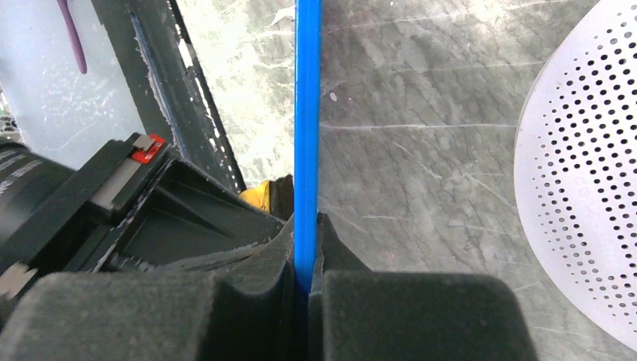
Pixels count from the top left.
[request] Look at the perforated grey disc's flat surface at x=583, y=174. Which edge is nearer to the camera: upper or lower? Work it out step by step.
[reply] Normal (right, down, forward): [-0.51, 0.22, -0.83]
Result: upper
